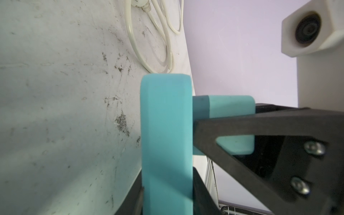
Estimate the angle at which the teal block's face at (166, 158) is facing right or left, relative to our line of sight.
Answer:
Right by 1 degree.
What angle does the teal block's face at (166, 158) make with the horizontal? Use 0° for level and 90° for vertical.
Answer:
61 degrees.
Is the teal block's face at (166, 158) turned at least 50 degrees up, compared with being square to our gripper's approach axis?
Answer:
No.
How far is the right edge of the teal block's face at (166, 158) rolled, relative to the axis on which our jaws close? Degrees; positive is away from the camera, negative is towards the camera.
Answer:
1
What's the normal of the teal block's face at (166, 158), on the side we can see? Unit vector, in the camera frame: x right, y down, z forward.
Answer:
x=0.06, y=0.02, z=-1.00
